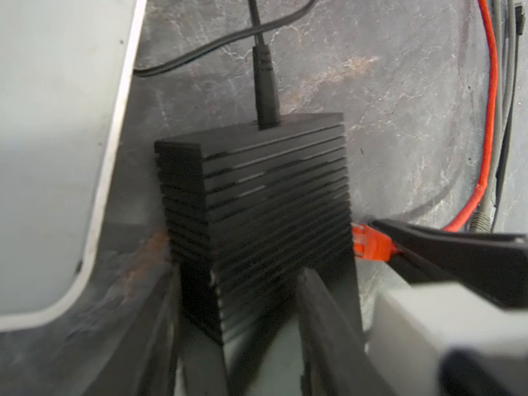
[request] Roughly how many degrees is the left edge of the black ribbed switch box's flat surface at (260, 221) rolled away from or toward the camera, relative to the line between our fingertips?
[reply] Toward by 35 degrees
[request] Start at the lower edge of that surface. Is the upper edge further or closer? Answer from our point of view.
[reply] Closer
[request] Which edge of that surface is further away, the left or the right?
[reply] Right
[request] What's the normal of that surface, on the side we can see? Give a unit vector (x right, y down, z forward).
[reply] x=0.66, y=0.12, z=-0.74
